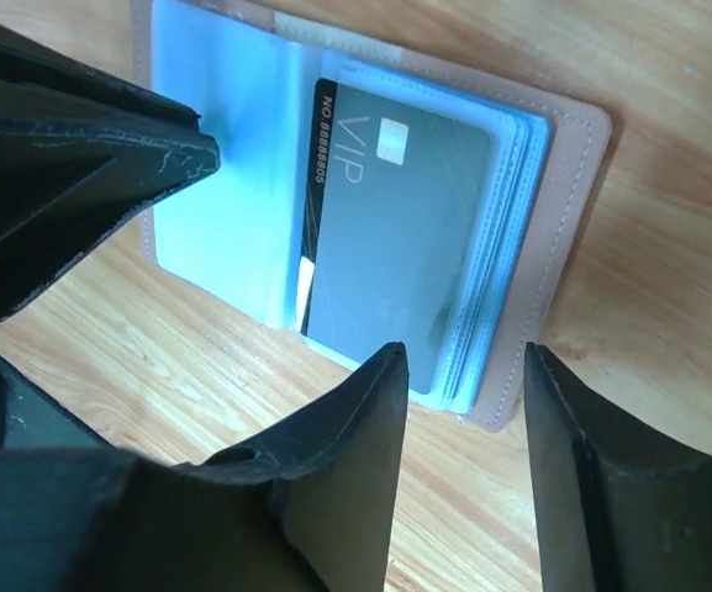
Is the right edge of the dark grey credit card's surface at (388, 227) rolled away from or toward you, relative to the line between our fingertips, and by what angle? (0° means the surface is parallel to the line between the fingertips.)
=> 23° toward
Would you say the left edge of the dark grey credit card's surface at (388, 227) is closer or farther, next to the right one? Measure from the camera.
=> farther
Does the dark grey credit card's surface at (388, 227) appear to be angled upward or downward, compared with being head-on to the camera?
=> down
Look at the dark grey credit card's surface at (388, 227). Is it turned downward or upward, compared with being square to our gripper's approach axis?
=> up
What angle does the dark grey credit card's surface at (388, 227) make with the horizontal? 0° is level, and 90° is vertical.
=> 0°
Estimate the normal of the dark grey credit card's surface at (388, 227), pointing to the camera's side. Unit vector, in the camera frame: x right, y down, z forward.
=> (-0.56, 0.36, -0.74)
